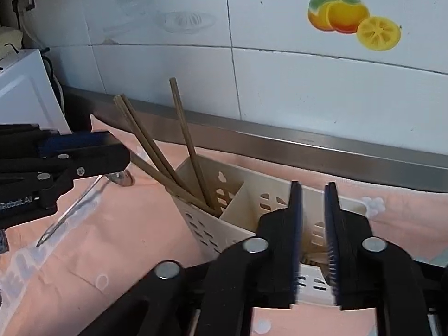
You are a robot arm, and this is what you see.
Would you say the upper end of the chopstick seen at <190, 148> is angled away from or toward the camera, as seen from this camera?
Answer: toward
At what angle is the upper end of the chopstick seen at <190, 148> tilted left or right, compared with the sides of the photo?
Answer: left by 18 degrees
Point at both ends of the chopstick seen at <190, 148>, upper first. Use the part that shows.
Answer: <171, 77> and <215, 217>
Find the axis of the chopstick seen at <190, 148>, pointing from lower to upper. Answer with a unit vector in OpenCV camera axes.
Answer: (-0.29, -0.91, -0.30)
